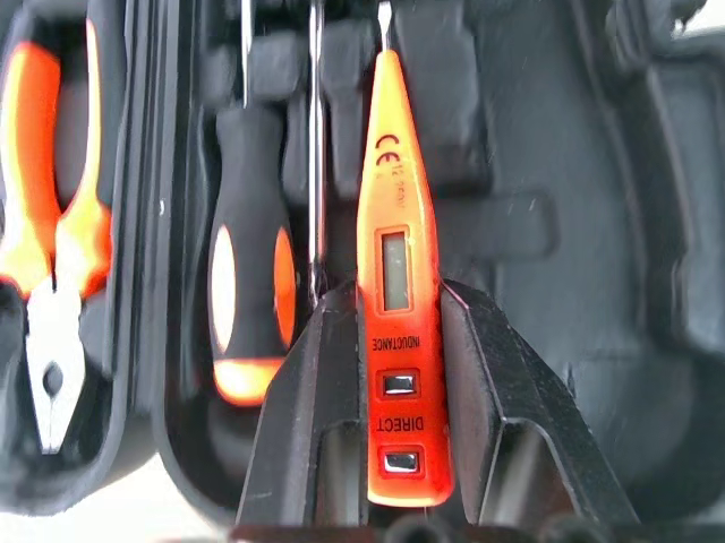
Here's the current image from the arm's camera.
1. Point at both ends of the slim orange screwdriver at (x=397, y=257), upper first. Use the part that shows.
(x=385, y=1) and (x=408, y=506)
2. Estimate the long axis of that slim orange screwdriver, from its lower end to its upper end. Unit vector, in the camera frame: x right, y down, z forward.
[-0.02, -0.95, 0.30]
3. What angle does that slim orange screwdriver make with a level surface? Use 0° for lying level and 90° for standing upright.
8°.
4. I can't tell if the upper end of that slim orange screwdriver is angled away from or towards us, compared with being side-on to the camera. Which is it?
Away from us.
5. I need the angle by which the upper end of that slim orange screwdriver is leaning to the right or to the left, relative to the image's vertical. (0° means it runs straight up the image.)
To the left by 3°.
